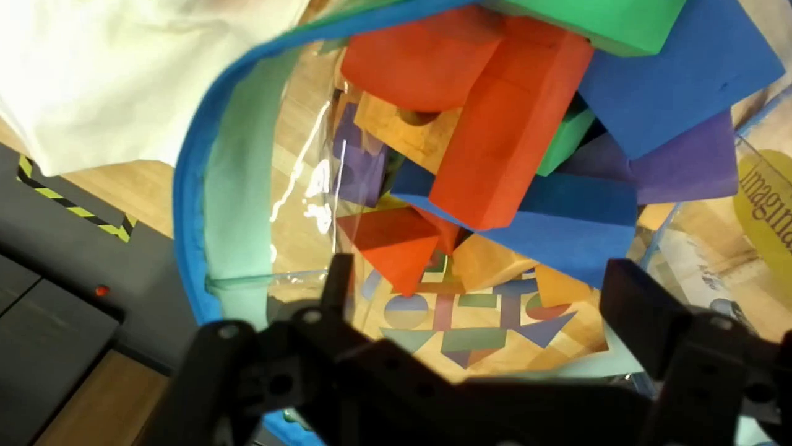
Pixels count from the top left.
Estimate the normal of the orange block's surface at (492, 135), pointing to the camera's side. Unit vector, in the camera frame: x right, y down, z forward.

x=-0.59, y=0.15, z=-0.79

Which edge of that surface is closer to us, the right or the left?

right

